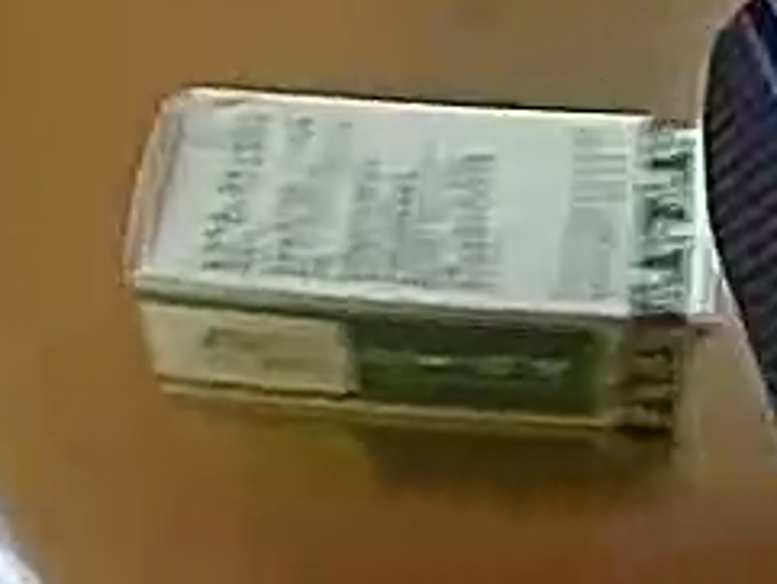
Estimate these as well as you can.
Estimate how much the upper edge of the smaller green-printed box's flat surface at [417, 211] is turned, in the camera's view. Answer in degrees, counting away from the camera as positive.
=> 30
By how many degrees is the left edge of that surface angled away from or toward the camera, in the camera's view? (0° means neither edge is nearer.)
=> Away by 3 deg.
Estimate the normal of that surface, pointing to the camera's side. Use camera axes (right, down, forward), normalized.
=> (-0.05, -0.46, -0.88)
